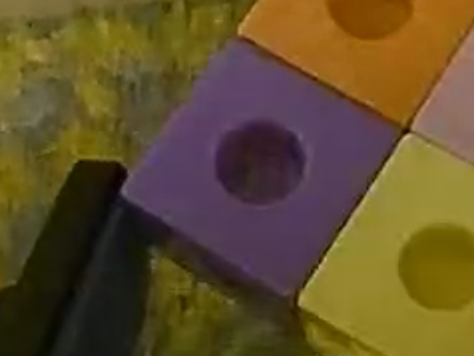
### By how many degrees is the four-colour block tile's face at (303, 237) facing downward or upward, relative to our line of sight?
19 degrees up

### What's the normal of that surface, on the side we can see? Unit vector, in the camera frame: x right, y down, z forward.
[-0.14, -0.37, -0.92]

